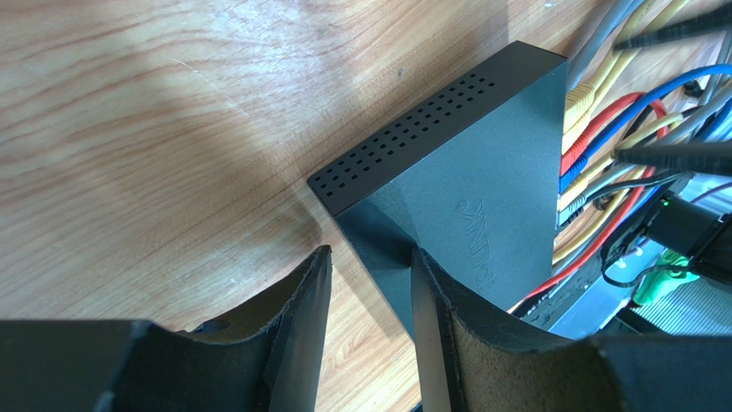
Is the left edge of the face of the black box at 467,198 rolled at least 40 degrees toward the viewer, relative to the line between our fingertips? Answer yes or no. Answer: no
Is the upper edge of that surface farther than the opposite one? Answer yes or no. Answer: no
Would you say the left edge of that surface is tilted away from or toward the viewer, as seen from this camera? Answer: toward
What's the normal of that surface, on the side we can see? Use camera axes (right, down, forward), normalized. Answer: (0.46, 0.54, -0.71)
